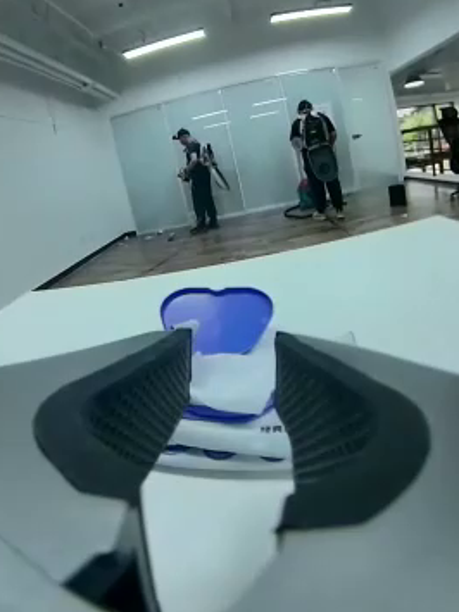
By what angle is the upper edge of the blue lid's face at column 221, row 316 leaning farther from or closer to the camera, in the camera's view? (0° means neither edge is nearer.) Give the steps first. Normal (right, down, forward): [-0.08, -0.62, -0.78]
Result: 37° farther
